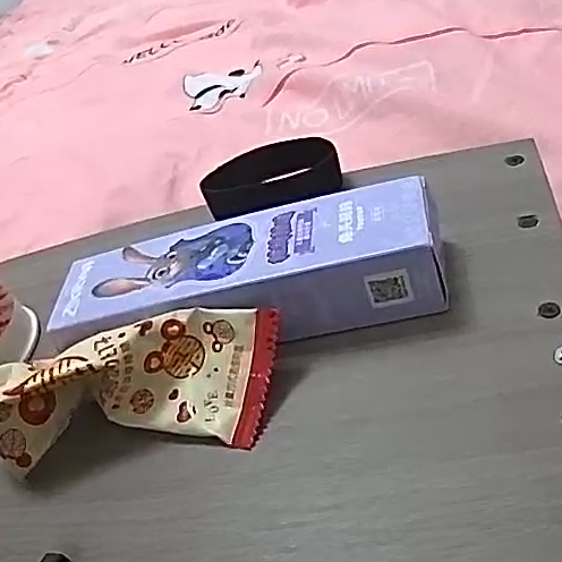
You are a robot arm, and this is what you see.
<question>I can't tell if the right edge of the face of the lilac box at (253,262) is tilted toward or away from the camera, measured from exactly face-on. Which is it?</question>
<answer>toward the camera</answer>
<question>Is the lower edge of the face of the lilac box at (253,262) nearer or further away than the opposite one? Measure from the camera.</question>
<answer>nearer</answer>
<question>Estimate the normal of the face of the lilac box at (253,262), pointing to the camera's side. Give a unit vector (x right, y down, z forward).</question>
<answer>x=-0.32, y=-0.72, z=-0.62</answer>
